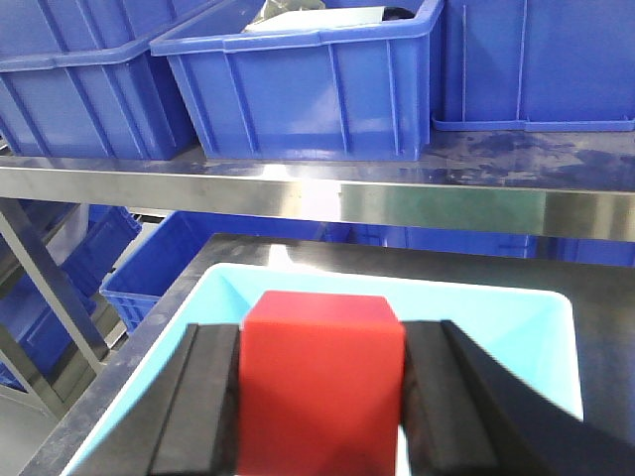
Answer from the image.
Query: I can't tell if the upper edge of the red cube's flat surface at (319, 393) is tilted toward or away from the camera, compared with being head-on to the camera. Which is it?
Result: Toward the camera
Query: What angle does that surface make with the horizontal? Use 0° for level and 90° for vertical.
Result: 65°
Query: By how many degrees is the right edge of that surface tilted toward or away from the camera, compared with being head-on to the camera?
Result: 0°
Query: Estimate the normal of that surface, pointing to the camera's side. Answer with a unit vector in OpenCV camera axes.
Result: x=0.00, y=0.21, z=-0.98
